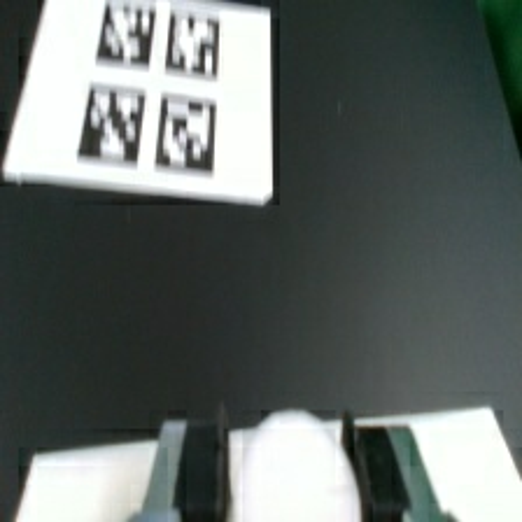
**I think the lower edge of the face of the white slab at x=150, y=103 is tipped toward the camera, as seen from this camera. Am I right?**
yep

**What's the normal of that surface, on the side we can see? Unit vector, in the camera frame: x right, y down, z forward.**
(0.10, -0.52, -0.85)

